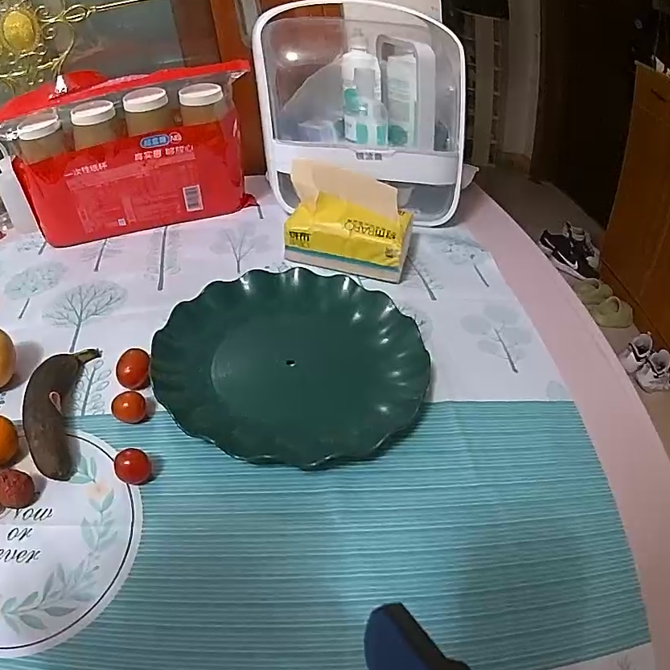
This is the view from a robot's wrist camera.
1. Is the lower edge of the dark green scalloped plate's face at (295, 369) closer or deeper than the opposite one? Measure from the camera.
closer
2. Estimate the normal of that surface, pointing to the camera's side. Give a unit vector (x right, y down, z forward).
(0.04, -0.77, -0.64)
